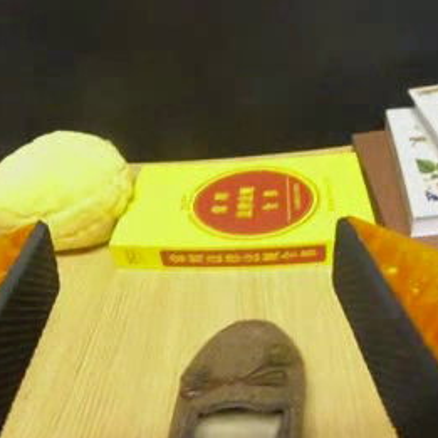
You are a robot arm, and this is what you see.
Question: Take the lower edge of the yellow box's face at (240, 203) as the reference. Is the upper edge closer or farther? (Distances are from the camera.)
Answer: farther

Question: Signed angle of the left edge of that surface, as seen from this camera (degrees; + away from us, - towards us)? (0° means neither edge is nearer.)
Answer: 8

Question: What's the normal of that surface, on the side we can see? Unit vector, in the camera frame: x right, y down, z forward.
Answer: [-0.11, -0.75, -0.65]

